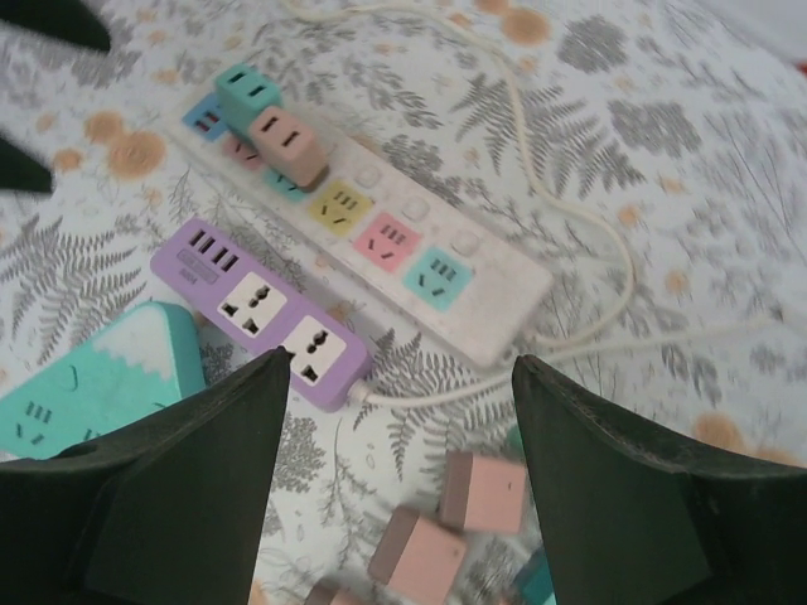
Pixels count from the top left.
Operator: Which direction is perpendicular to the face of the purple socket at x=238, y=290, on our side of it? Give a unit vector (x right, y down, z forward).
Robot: x=-0.03, y=-0.32, z=-0.95
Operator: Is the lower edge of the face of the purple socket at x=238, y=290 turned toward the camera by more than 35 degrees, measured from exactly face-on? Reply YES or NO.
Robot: NO
